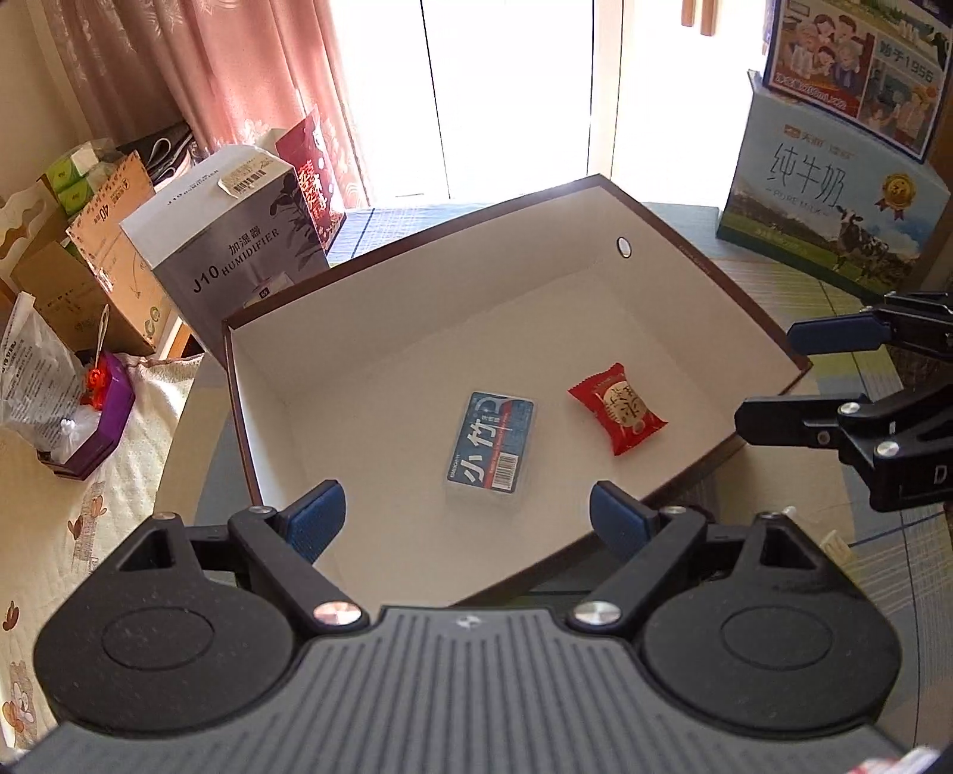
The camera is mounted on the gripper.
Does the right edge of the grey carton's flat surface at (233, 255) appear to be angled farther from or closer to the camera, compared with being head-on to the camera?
Farther.
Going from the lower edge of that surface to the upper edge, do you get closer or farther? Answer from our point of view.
Closer.
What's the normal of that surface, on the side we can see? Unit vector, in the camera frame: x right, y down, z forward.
(0.78, 0.49, -0.39)
